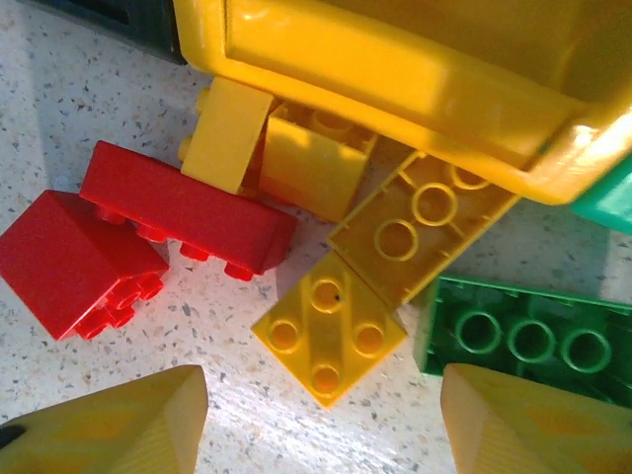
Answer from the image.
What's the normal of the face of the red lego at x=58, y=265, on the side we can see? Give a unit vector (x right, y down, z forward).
[-0.10, 0.00, -0.99]
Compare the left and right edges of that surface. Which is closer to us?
right
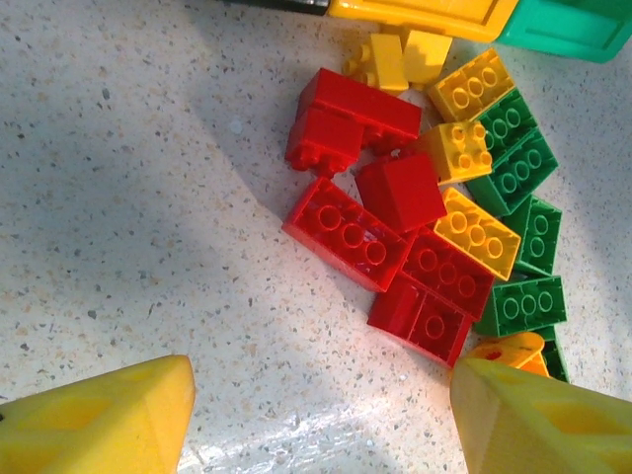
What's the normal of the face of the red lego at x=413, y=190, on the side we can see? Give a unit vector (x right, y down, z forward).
[0.36, -0.10, -0.93]
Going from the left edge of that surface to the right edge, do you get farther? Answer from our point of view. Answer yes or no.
yes
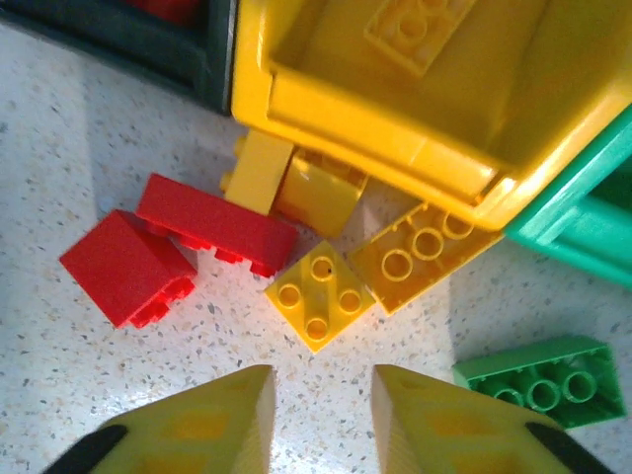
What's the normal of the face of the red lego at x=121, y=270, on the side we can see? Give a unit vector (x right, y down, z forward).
[0.00, -0.05, -1.00]
